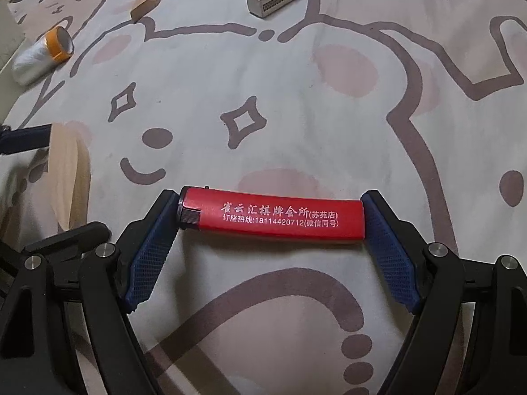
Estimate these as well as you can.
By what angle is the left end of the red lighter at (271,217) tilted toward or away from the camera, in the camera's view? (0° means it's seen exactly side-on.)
4 degrees away
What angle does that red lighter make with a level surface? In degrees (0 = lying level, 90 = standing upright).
7 degrees
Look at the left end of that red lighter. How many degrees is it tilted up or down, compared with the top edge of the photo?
6 degrees up
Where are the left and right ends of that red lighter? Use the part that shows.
(178,204) and (365,223)
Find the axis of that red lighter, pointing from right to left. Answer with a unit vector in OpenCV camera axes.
[-0.99, -0.10, 0.09]
